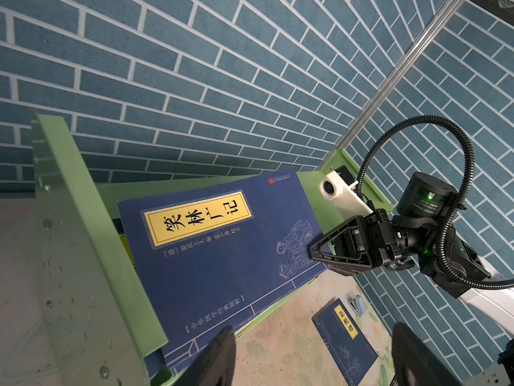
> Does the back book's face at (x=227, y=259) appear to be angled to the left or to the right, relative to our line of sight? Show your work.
Normal (right, down, forward): (0.30, -0.46, -0.84)
Result: right
